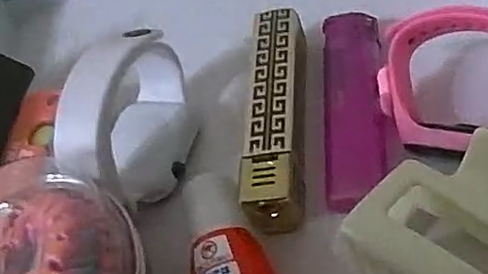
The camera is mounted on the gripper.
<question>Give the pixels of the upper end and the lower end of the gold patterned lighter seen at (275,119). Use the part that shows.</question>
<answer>(285,7) and (268,232)</answer>
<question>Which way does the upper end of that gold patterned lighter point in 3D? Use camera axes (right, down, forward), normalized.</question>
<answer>(0.07, -0.83, 0.56)</answer>
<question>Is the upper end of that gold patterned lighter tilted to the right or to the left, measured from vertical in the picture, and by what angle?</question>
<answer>4° right</answer>
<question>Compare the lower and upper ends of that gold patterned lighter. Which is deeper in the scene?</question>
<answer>upper</answer>
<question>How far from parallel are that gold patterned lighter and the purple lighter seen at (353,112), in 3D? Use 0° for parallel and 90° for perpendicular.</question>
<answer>1°</answer>
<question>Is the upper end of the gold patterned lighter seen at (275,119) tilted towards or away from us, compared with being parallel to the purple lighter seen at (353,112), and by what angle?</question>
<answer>1° away</answer>
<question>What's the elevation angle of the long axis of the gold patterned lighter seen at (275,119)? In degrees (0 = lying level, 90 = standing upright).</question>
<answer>0°</answer>
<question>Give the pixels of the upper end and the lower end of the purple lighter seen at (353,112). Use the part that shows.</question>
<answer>(351,12) and (356,212)</answer>
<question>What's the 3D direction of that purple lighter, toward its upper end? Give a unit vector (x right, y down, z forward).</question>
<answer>(0.06, -0.83, 0.55)</answer>
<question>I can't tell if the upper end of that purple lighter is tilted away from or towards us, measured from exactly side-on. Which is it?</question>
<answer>away</answer>
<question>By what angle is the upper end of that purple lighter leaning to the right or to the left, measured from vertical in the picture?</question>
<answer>1° left</answer>
